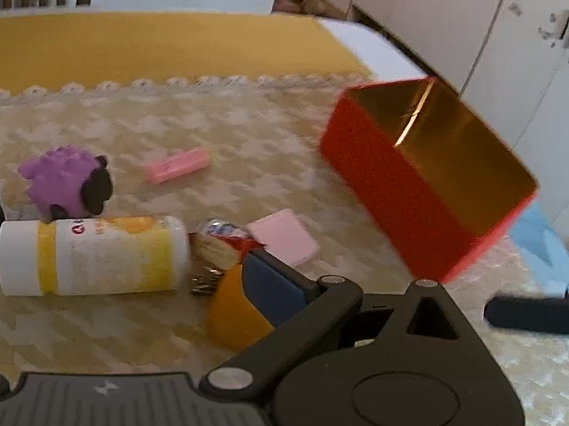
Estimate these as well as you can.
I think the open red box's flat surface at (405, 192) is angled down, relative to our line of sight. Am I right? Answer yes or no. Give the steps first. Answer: Normal (right, down, forward): x=-0.77, y=0.21, z=-0.60
Result: yes
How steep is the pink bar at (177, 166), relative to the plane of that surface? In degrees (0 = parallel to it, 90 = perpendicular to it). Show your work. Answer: Ends: left (145, 176); right (209, 155)
Axis, right to left (right, down, forward): x=-0.68, y=0.33, z=-0.66
Other normal: x=-0.77, y=0.21, z=-0.60
Result: 81°
